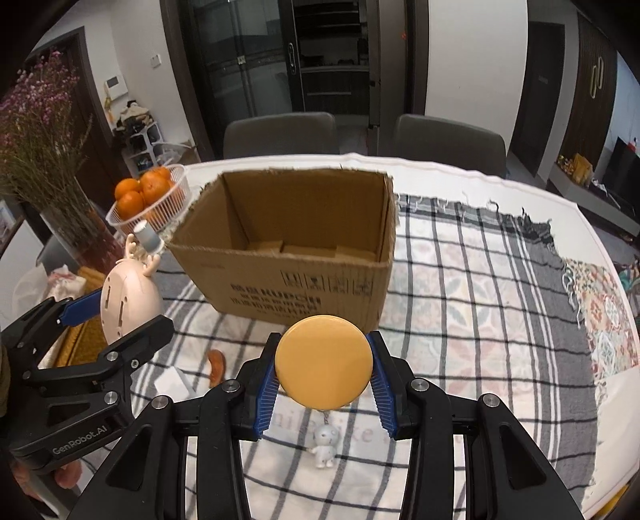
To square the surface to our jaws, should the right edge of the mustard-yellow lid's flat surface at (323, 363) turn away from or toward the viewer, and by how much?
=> turn it 2° away from the viewer
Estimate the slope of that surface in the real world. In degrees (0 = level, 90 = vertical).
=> 22°
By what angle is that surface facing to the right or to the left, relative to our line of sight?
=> 1° to the left
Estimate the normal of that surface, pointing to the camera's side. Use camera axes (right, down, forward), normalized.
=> [-0.04, -0.33, -0.94]
